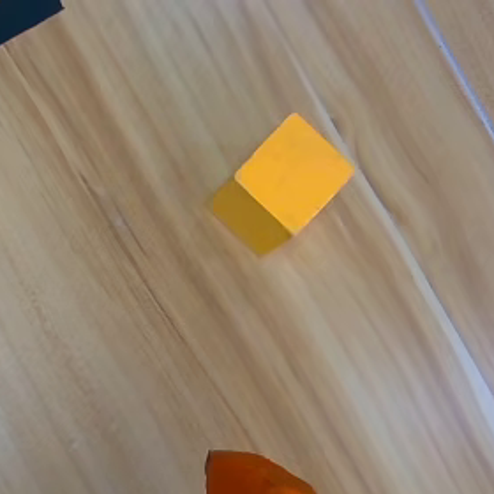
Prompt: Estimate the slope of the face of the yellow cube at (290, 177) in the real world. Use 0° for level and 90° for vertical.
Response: 4 degrees.

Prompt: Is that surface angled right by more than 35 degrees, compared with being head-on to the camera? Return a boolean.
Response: False

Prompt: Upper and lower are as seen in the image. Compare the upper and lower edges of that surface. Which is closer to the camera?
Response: The lower edge.

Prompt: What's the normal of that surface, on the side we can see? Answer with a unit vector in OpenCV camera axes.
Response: [0.31, -0.21, -0.93]

